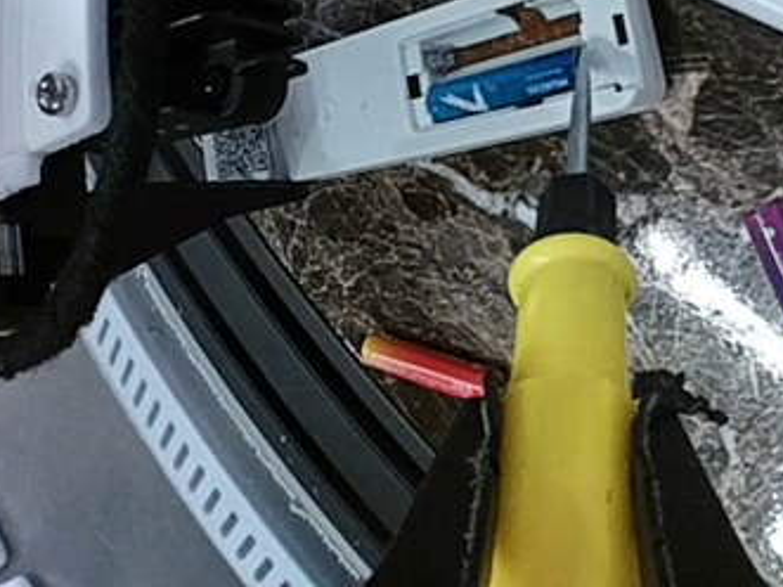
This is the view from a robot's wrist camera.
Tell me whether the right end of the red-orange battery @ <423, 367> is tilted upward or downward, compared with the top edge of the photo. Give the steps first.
Ends: right <485, 388>; left <362, 345>
Result: downward
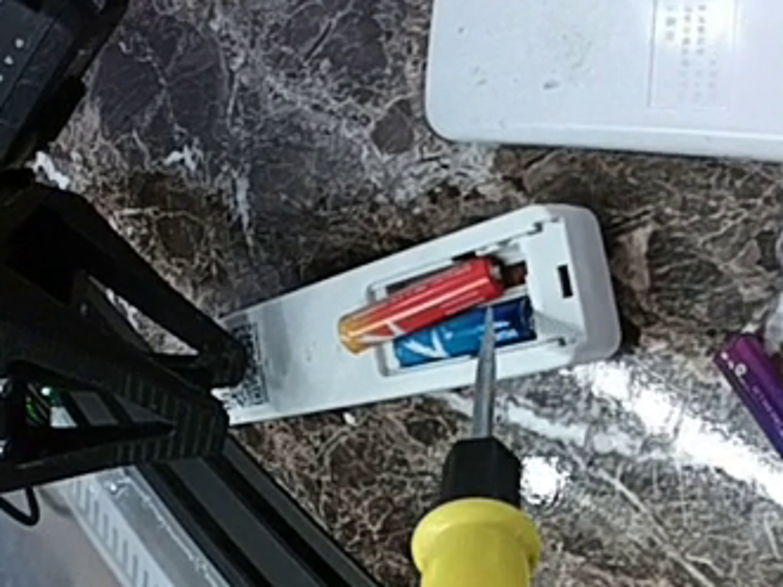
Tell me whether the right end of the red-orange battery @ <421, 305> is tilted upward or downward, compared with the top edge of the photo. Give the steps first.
Ends: right <501, 269>; left <341, 340>
Result: upward
